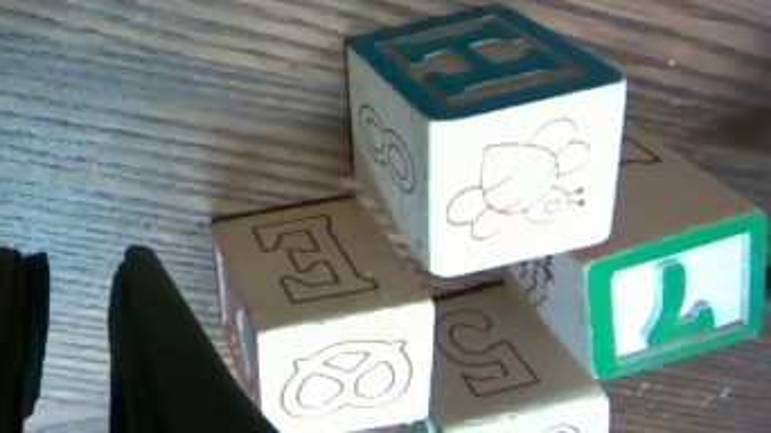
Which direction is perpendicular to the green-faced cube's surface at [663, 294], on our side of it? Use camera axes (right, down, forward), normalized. (0.42, 0.58, -0.70)
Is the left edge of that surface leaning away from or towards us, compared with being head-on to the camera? towards
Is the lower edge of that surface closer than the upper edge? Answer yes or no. no
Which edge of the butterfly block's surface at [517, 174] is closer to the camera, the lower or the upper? upper
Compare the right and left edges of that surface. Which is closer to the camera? left
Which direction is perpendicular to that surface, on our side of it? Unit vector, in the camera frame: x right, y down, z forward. (0.40, 0.59, -0.70)
